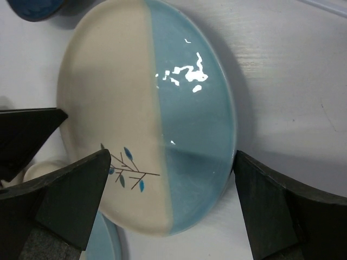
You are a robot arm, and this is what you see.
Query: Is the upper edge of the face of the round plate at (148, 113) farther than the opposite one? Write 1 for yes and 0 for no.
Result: 0
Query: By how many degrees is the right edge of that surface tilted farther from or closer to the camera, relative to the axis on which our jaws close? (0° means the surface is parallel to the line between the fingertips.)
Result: 29° closer
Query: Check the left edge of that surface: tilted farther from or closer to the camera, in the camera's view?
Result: farther
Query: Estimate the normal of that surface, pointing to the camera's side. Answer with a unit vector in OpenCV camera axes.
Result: [-0.52, 0.19, -0.83]
